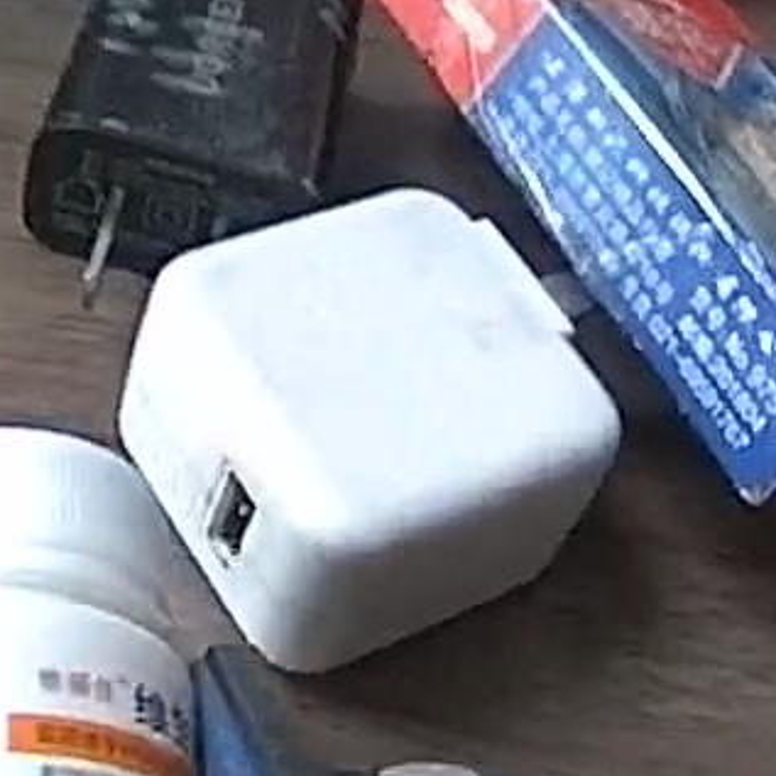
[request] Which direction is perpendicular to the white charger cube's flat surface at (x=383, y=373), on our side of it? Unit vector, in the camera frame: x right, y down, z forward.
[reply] [0.25, -0.58, -0.77]
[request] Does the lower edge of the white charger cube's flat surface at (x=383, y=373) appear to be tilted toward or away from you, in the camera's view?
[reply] Toward
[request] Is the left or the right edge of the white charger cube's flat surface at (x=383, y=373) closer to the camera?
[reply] Left
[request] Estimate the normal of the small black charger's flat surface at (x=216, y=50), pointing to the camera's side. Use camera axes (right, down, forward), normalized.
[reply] [0.26, -0.62, -0.74]
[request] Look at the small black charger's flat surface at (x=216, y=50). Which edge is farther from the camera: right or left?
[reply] Right
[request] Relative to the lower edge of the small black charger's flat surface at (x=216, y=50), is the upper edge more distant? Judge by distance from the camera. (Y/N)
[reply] Y
